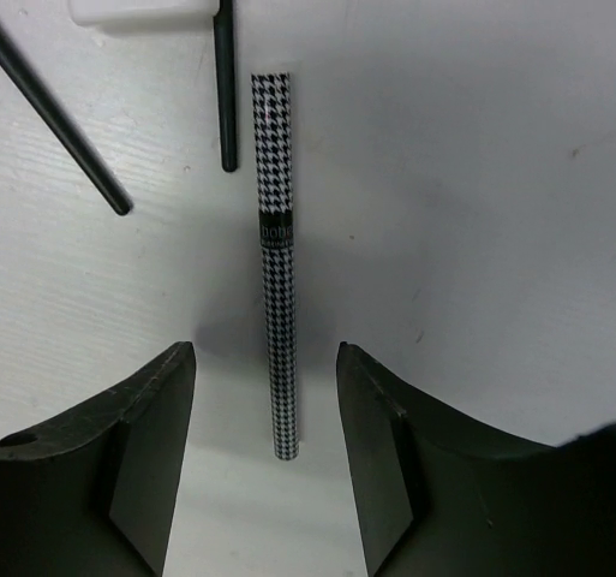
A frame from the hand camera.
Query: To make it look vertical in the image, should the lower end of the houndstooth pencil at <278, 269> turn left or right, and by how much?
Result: turn it left by 2°
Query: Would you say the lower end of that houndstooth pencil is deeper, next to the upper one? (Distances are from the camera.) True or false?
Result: true
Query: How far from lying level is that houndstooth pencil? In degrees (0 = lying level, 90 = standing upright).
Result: 1°
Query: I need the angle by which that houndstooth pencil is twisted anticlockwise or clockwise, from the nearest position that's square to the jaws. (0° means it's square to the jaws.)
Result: anticlockwise by 2°
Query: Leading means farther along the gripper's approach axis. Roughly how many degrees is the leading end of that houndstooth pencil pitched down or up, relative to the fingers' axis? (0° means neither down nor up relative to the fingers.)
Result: up by 70°
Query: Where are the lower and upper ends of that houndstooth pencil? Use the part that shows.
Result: <285, 459> and <271, 73>
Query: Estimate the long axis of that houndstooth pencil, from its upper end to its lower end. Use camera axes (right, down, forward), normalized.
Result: (0.00, 0.87, 0.48)
